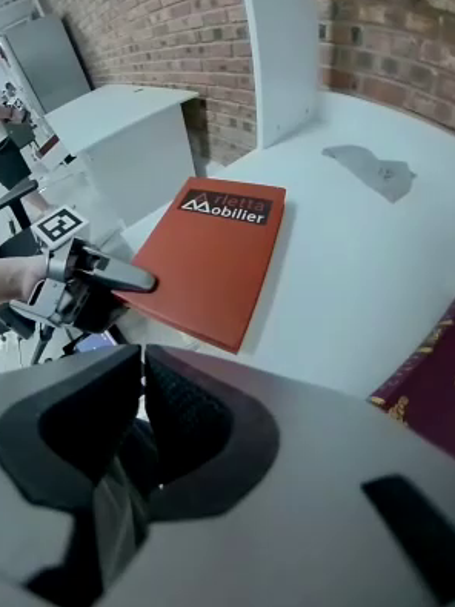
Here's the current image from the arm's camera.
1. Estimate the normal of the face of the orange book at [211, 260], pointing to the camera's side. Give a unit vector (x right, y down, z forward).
(-0.01, -0.39, -0.92)
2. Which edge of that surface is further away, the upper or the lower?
Upper
